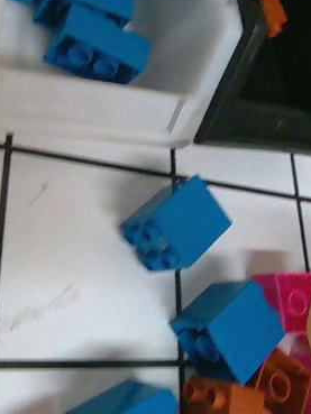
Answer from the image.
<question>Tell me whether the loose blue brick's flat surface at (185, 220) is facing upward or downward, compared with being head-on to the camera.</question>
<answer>upward</answer>
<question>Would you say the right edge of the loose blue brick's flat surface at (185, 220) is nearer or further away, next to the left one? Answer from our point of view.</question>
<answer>further away</answer>
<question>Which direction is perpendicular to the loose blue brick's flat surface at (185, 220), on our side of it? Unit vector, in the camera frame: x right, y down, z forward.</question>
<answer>x=0.52, y=-0.20, z=-0.83</answer>
